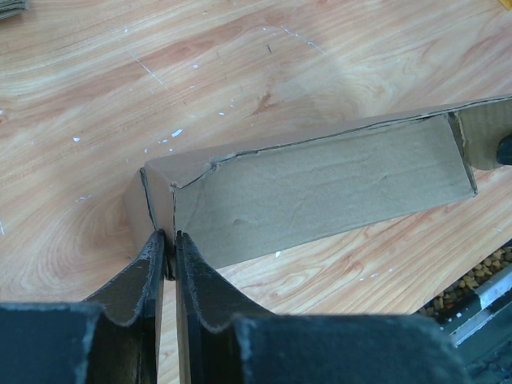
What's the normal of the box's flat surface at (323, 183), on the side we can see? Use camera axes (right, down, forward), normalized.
[0.41, -0.10, -0.91]
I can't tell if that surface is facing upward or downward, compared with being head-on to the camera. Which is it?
Up.
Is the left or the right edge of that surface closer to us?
Left.
